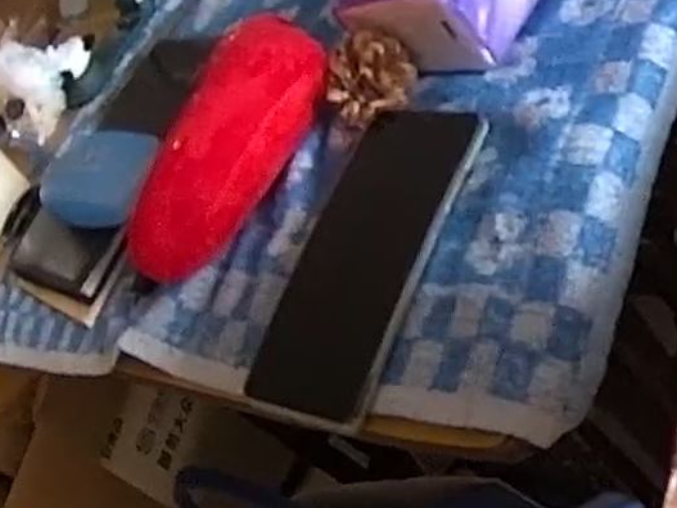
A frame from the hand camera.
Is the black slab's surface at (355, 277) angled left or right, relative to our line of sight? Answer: Left.
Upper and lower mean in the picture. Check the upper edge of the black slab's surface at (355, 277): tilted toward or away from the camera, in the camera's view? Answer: Away from the camera.
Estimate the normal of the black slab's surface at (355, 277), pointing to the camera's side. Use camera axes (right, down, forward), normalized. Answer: (-0.52, -0.55, -0.65)
